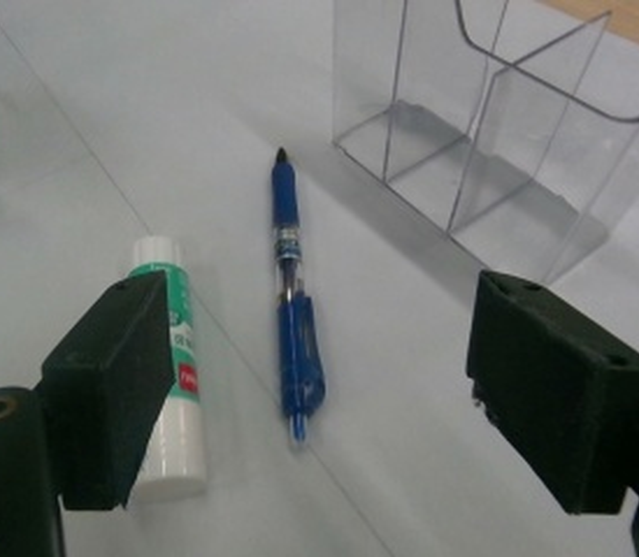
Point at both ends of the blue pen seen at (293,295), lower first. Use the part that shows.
(307,443) and (279,149)
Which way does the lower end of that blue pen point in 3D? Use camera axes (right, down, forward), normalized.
(0.11, 0.82, -0.57)
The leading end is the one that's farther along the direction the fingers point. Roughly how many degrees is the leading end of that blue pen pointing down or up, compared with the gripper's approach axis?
37 degrees up
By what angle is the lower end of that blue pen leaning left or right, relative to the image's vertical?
5 degrees right
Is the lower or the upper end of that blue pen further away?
Upper
